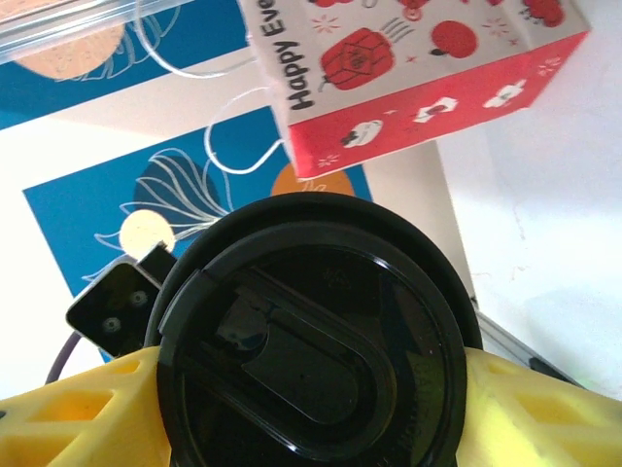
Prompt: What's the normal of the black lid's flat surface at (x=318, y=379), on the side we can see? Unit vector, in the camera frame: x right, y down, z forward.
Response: x=-0.03, y=-0.15, z=-0.99

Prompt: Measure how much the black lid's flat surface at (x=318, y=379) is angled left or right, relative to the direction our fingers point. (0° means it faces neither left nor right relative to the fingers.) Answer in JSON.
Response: {"direction": "left", "degrees": 2}

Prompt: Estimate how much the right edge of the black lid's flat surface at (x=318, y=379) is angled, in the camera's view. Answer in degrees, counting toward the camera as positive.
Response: 1

